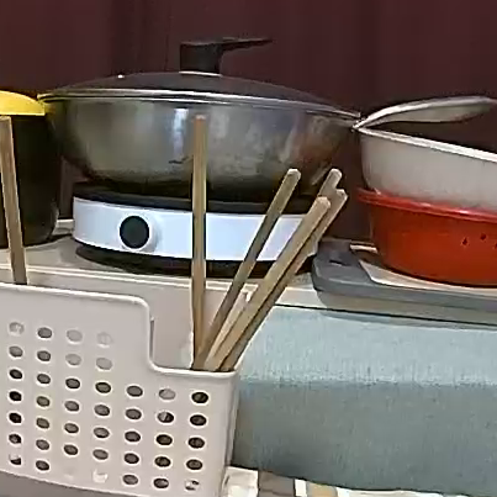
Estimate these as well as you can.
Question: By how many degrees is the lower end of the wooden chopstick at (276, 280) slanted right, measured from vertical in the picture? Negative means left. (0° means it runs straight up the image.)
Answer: -35

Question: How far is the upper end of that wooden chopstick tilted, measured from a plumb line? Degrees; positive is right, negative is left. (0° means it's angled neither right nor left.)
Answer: 27

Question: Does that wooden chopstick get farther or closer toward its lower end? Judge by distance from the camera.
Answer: farther

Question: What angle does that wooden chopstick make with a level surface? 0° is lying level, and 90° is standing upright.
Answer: 52 degrees

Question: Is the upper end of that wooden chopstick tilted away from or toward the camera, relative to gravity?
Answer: toward the camera

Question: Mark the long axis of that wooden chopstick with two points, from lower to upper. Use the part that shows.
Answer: (212, 371) and (339, 188)

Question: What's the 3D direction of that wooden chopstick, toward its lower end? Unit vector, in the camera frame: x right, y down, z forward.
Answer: [-0.45, 0.70, 0.55]

